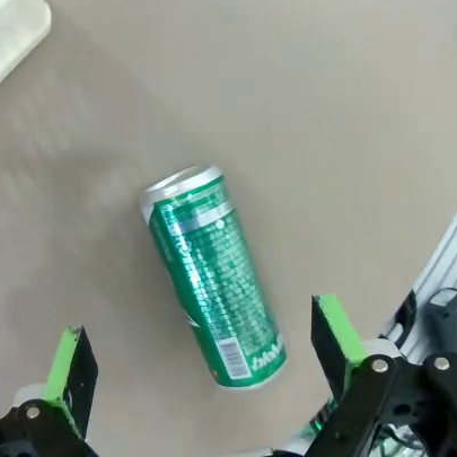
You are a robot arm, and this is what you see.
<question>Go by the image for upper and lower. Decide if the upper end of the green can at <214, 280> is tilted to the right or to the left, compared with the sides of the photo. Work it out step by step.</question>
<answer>Ends: upper <172, 174>; lower <257, 386>
Result: left</answer>
